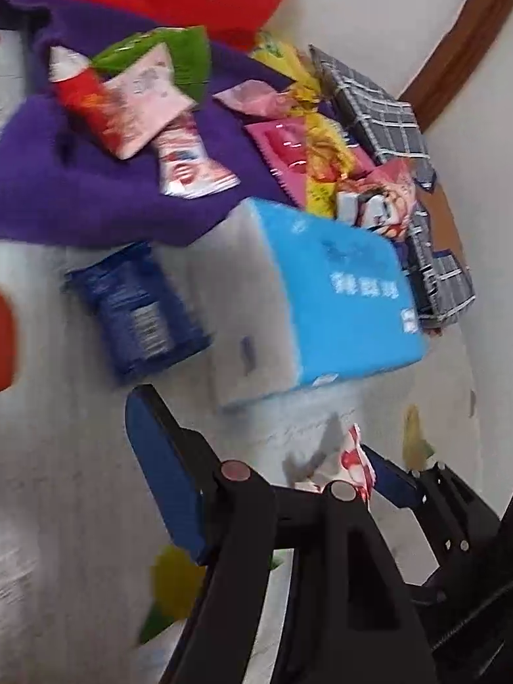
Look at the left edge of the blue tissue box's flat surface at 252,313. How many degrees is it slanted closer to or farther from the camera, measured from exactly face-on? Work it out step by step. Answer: Normal (right, down, forward): [-0.70, 0.02, -0.71]
Result: farther by 45°
